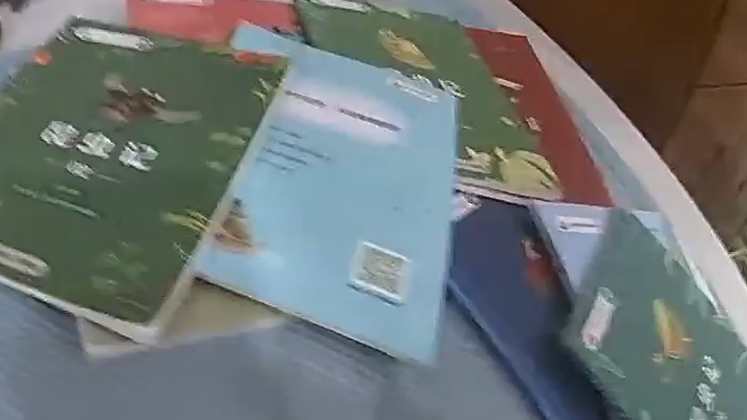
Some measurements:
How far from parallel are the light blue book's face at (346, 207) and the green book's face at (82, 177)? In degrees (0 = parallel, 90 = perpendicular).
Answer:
6 degrees
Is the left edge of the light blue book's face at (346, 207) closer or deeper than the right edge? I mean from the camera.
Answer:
closer
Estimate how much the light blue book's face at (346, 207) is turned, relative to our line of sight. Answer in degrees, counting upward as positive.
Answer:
43
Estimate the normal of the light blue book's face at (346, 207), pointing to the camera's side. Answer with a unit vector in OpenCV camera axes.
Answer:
x=0.30, y=-0.66, z=-0.69
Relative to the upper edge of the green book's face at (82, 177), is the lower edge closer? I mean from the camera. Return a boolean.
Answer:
true
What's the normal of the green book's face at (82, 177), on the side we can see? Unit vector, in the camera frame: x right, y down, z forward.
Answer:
x=0.21, y=-0.68, z=-0.71
